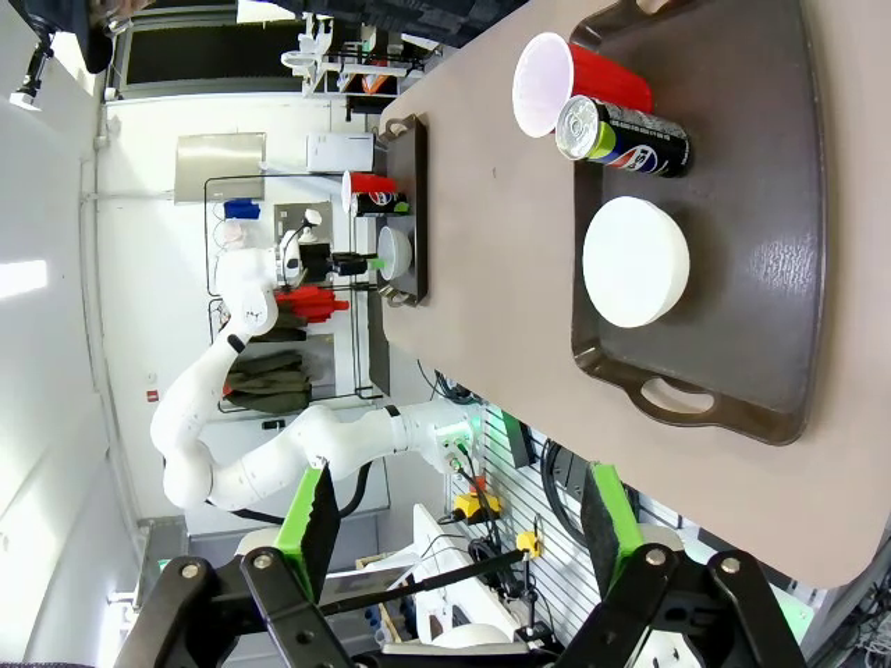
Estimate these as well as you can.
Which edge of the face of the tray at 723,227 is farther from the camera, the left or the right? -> The left edge
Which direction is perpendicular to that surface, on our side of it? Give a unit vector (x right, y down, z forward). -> (-0.92, 0.08, -0.39)
